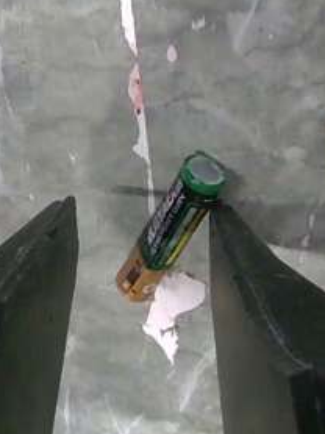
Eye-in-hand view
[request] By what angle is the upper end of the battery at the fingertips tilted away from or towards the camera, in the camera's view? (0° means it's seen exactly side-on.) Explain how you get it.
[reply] Ends: upper (215, 159); lower (125, 297)
Axis, lower to upper (right, down, forward): [0.45, -0.70, -0.56]
Result: Towards the camera by 35 deg.
